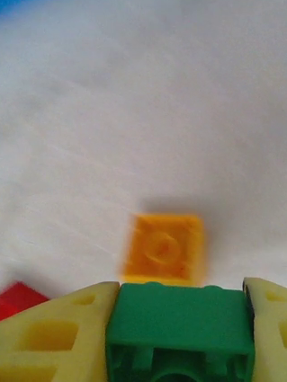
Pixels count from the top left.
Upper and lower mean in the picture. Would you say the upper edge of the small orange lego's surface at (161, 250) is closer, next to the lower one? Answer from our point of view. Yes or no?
No.
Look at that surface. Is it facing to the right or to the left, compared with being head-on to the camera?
Left.
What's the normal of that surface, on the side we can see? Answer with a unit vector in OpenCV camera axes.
[-0.30, -0.60, -0.74]
